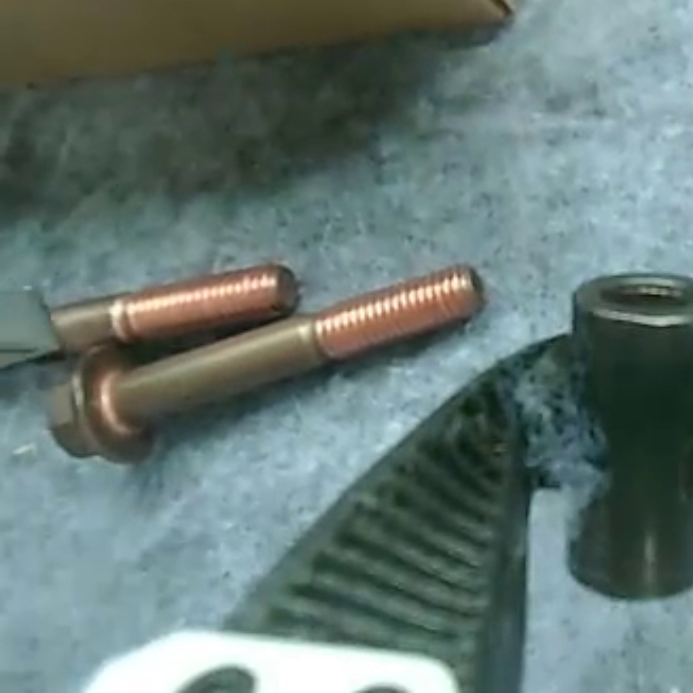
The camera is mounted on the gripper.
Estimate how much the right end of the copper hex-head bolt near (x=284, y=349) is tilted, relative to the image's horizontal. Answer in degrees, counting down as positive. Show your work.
Ends: right (x=482, y=283); left (x=49, y=428)
Result: -18
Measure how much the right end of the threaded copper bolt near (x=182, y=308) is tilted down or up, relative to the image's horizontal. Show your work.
Ends: right (x=298, y=288); left (x=54, y=331)
Result: Up by 10°.
